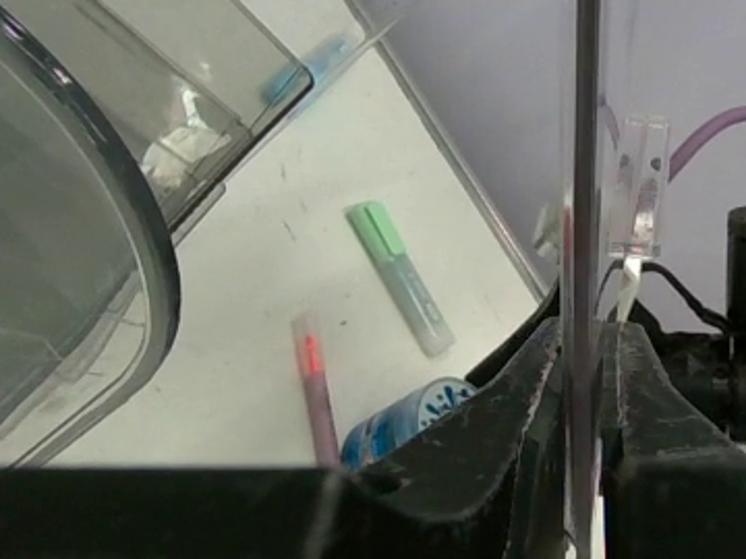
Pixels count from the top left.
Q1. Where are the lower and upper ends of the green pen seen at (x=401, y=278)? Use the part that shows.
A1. (x=442, y=352) and (x=360, y=202)

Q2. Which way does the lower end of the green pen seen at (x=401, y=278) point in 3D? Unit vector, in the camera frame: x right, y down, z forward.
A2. x=0.47, y=0.88, z=-0.08

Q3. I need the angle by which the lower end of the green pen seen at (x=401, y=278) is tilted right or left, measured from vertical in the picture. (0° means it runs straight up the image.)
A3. 29° right

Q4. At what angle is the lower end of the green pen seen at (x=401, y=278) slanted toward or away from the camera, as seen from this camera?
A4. 4° toward the camera

